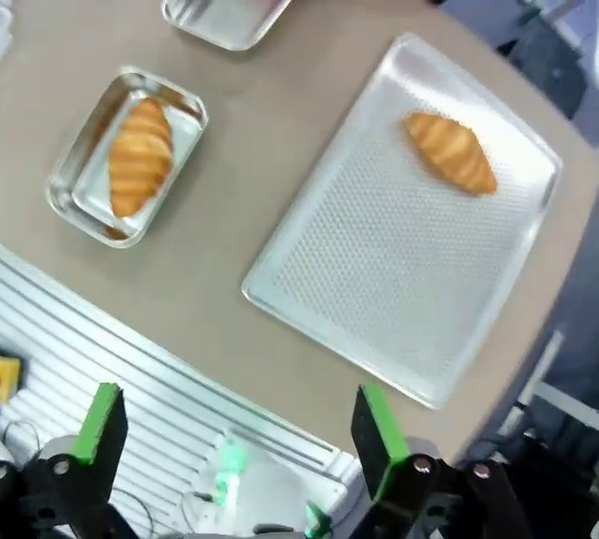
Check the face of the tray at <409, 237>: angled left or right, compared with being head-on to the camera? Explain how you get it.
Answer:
Normal (right, down, forward): (0.12, 0.08, -0.99)
Result: Right
